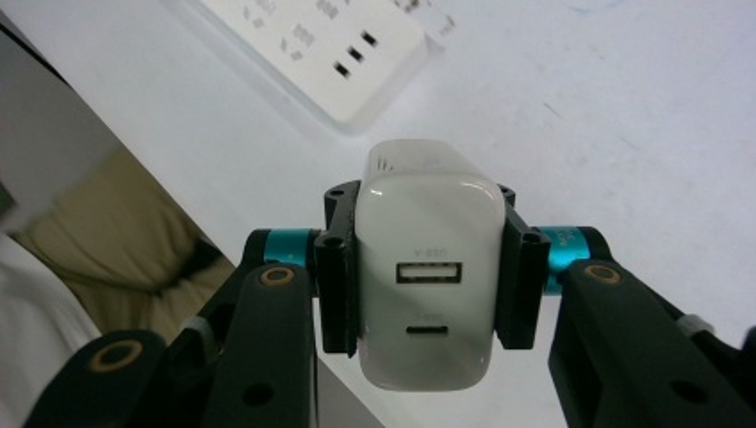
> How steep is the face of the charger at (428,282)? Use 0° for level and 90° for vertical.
25 degrees
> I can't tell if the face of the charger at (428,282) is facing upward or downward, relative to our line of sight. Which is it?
downward
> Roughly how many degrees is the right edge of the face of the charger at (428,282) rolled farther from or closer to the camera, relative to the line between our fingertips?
2 degrees closer to the camera
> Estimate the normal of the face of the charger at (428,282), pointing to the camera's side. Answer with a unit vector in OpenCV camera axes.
(-0.02, 0.30, -0.95)
